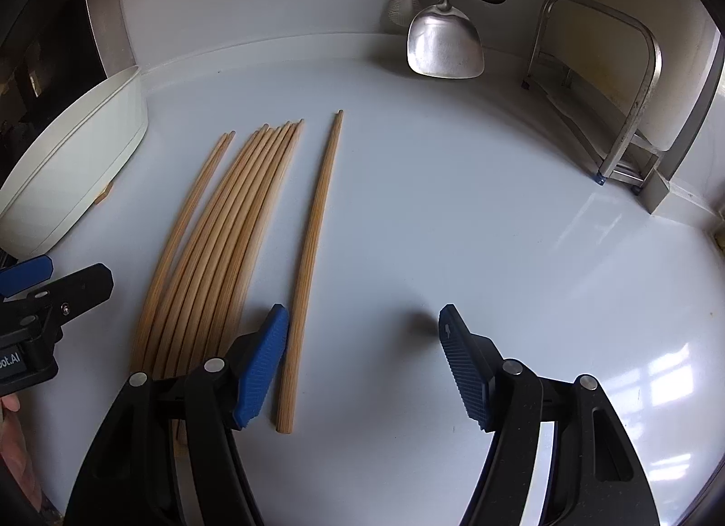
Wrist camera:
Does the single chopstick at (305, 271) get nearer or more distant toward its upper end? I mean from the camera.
More distant.

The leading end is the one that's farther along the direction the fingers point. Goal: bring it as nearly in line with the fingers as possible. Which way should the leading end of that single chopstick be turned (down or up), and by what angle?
Turn it down by 41 deg.

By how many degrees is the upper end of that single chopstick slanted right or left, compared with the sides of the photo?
Right by 10 deg.

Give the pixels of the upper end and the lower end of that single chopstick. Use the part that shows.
(340, 109) and (284, 433)

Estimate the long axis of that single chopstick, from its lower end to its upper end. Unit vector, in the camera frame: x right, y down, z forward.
[0.05, -0.85, 0.52]

